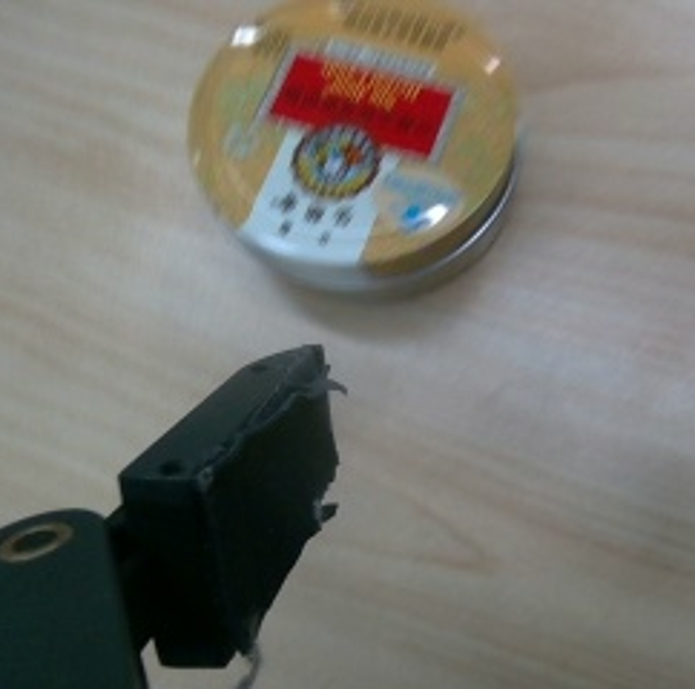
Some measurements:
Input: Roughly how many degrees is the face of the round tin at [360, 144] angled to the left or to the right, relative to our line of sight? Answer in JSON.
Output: {"direction": "left", "degrees": 14}
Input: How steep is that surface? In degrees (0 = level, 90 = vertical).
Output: 1 degree
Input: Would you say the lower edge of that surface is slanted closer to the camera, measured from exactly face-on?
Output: Yep
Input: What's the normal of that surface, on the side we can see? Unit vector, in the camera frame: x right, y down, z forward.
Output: (-0.24, -0.28, -0.93)
